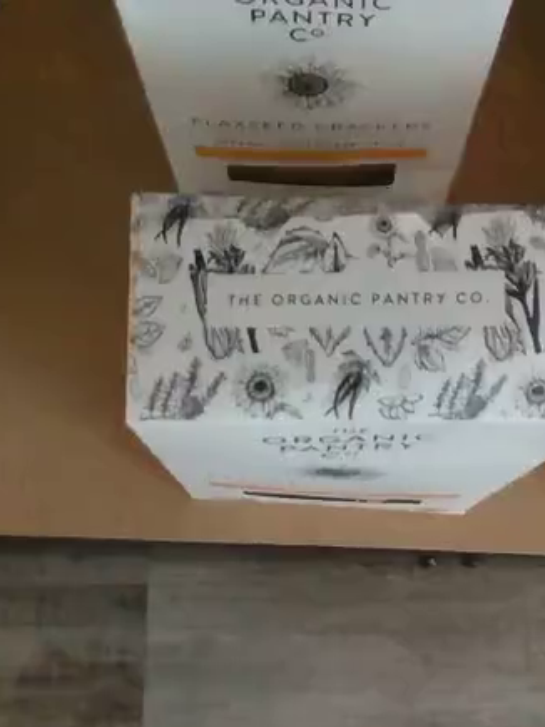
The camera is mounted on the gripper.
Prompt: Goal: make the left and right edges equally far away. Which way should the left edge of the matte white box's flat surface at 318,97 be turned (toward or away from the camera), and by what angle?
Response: turn it 1 degree toward the camera

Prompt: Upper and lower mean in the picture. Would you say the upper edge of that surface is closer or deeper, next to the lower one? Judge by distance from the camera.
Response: closer

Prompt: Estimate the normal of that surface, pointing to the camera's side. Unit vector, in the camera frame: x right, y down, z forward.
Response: x=-0.02, y=0.97, z=-0.25

